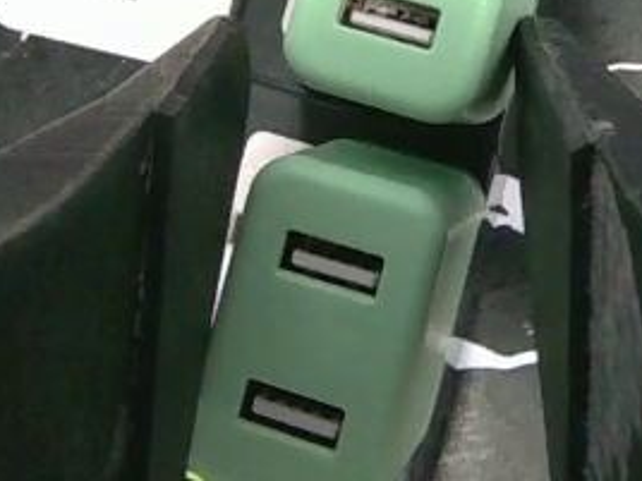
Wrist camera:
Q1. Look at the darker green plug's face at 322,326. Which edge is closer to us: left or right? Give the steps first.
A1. Normal (right, down, forward): (-0.20, 0.16, -0.97)
Result: the right edge

